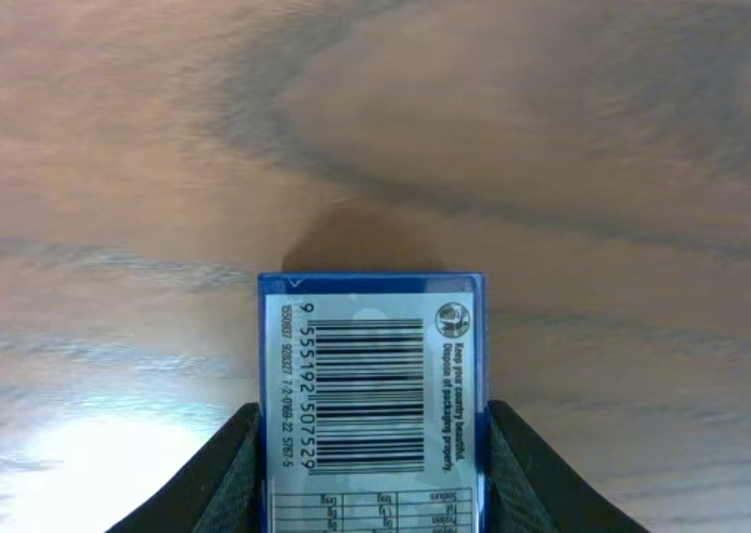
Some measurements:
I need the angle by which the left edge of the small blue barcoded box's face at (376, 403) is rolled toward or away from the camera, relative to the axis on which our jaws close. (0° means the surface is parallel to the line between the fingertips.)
3° toward

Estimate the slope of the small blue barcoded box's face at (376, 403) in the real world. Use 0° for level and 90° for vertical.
4°

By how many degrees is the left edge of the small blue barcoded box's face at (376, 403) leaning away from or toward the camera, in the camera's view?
4° toward

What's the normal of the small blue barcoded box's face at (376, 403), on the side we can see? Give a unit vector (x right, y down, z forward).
[0.06, -0.04, -1.00]

